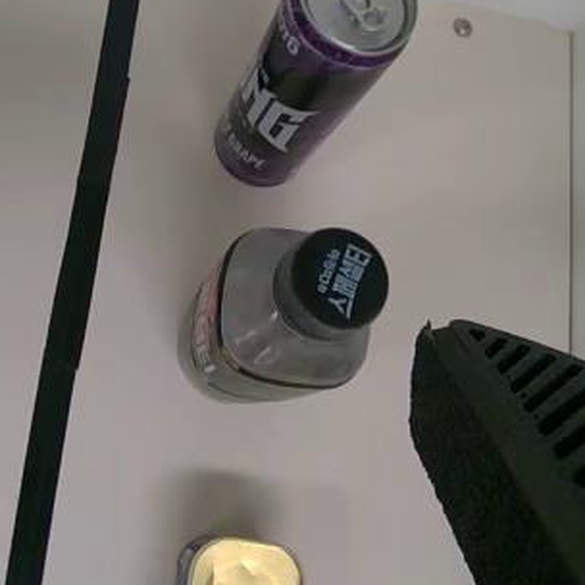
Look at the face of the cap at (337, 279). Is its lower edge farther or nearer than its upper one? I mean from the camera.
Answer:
Nearer.
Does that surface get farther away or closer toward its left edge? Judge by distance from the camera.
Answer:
Closer.
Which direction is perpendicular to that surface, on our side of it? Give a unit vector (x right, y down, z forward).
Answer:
(0.31, -0.24, -0.92)
